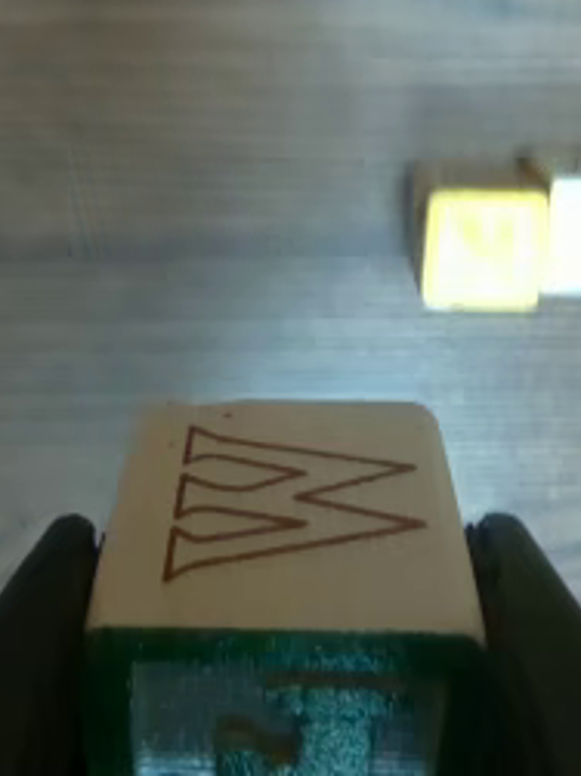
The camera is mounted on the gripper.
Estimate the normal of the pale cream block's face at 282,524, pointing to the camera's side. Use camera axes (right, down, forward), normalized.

[0.02, -0.86, -0.50]

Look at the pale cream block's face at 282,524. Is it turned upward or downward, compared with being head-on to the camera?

Upward.

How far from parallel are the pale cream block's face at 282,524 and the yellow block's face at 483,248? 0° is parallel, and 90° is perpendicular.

89°.

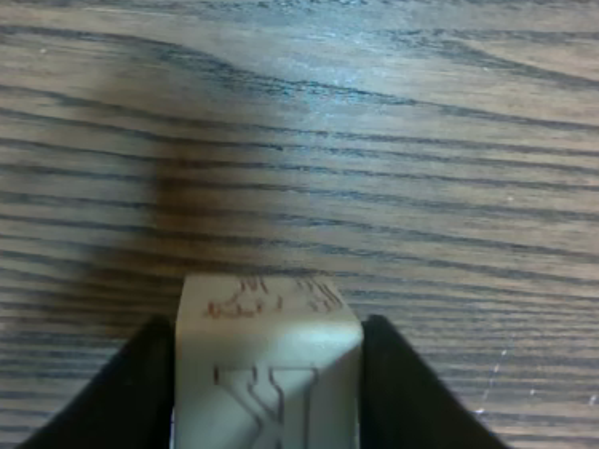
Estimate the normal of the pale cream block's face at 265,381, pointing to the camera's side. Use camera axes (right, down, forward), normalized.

[0.13, 0.11, -0.99]

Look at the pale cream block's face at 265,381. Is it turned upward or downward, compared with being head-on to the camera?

Downward.

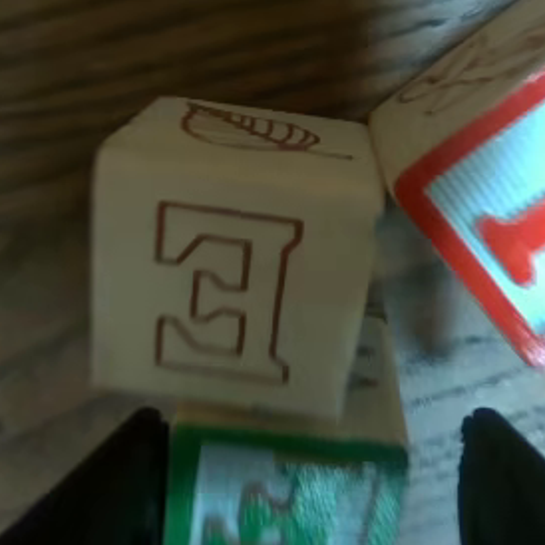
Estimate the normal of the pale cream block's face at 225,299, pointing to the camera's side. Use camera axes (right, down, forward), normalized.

[-0.09, 0.42, -0.91]

